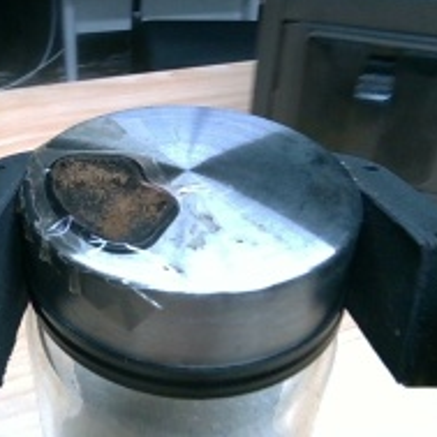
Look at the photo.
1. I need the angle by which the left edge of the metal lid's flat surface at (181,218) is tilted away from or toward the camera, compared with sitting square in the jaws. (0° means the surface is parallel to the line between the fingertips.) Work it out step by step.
Normal (right, down, forward): (0.12, -0.74, -0.66)
Line between the fingertips: (0.98, -0.01, 0.18)
Result: 0°
